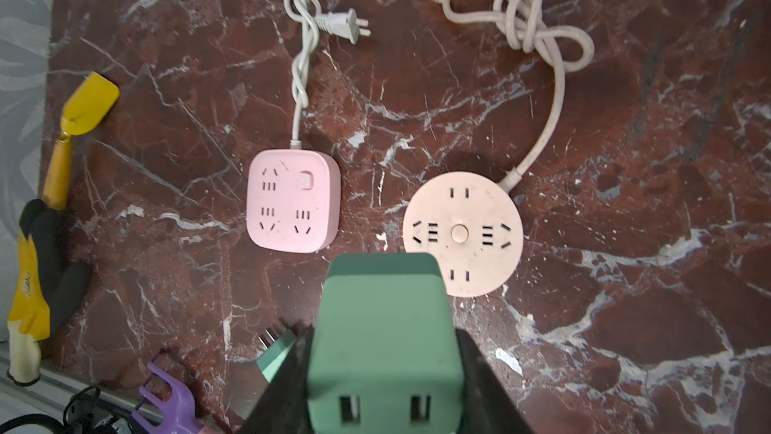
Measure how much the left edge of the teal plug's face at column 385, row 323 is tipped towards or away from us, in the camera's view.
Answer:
1 deg away from us
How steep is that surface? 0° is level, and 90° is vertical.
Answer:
62 deg
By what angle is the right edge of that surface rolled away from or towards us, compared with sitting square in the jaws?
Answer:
2 deg towards us
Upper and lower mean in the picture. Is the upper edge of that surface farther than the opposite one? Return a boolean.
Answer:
true
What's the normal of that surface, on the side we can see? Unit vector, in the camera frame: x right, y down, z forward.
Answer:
(-0.02, -0.82, -0.57)
